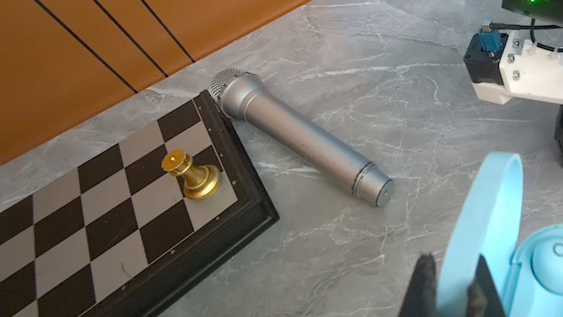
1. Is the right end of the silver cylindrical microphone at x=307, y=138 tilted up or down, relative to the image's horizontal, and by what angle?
down by 35°
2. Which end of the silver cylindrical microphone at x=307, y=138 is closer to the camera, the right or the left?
the right end
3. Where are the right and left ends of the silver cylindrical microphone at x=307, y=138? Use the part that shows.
x=389, y=195 and x=216, y=75
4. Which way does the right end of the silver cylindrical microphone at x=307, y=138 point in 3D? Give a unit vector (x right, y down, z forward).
x=0.63, y=0.49, z=-0.59
